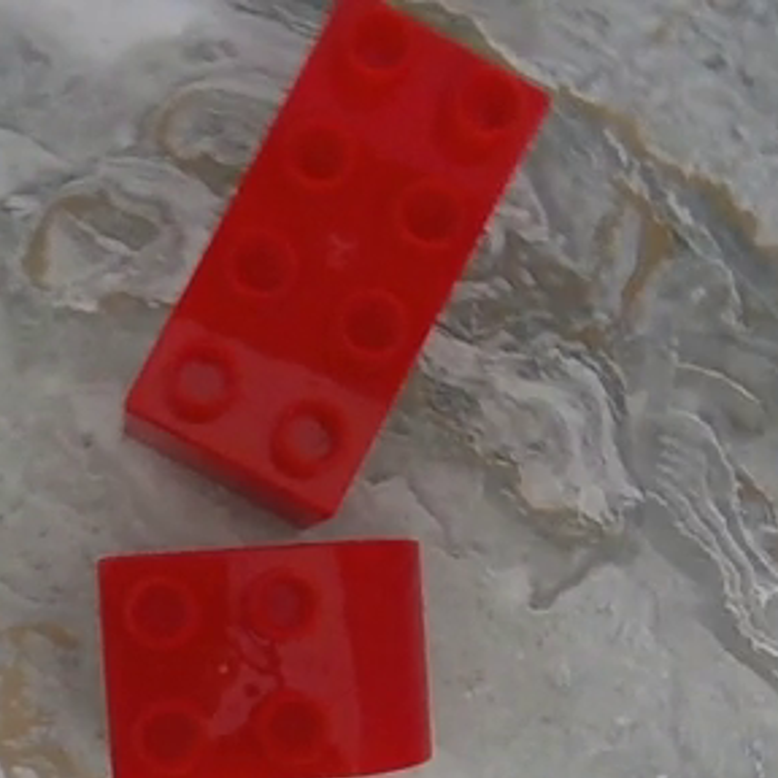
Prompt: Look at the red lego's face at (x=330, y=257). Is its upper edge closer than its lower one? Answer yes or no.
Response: no

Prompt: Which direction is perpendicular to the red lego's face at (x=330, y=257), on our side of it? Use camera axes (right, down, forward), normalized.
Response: (0.26, -0.18, -0.95)

